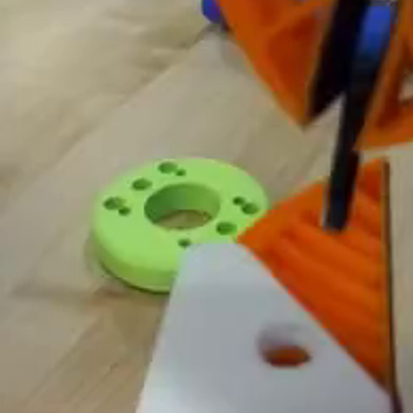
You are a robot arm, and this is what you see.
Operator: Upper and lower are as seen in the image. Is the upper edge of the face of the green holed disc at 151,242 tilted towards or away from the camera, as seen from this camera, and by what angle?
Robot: 48 deg away
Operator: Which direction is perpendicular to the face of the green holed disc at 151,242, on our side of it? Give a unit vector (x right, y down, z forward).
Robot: [-0.06, -0.76, -0.64]
